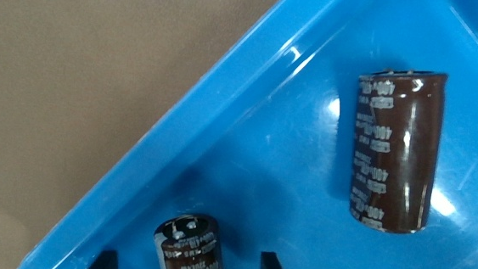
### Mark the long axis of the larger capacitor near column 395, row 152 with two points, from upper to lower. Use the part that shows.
column 399, row 70 and column 390, row 233

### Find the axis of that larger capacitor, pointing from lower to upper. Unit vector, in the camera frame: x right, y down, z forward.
[-0.07, -0.98, -0.20]

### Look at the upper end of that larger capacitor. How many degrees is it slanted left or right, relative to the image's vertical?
right by 3°

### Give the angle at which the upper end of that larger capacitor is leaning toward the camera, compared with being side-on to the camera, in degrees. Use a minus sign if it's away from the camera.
15

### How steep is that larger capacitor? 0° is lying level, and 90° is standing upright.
1°

